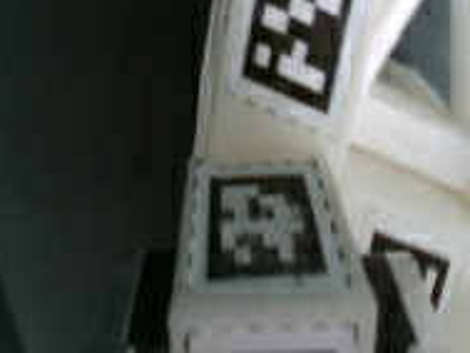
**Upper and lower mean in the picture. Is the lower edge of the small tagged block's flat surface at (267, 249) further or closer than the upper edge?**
closer

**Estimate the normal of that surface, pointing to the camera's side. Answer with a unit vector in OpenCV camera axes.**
[-0.01, -0.88, -0.47]

